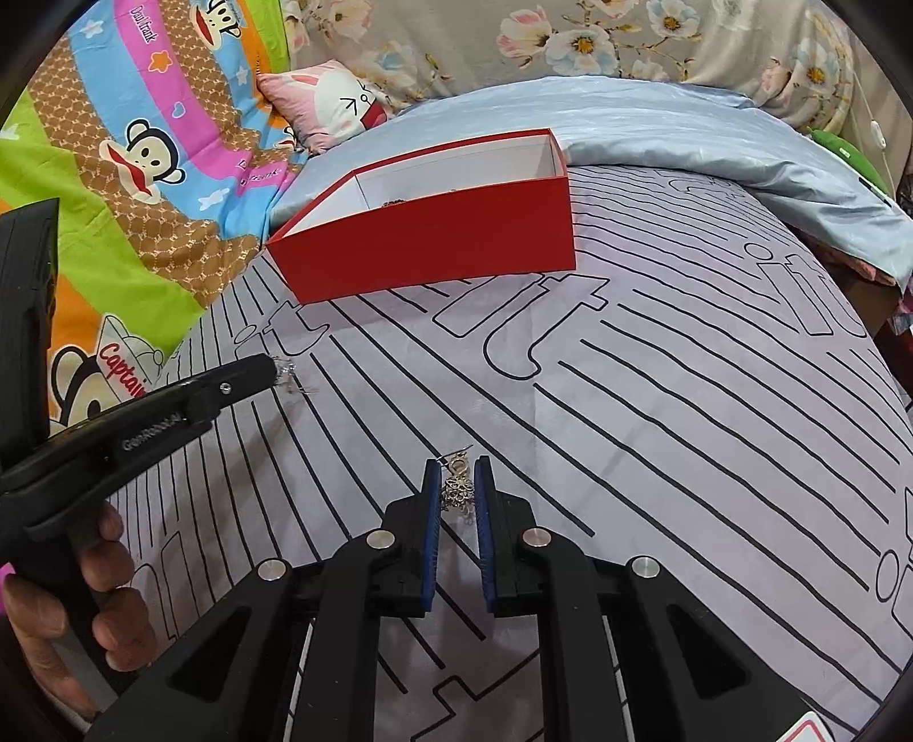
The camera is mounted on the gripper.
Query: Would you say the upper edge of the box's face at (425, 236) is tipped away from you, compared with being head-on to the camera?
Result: no
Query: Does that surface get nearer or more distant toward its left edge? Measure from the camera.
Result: more distant
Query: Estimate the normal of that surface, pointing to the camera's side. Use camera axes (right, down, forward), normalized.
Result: [-0.16, 0.78, -0.61]
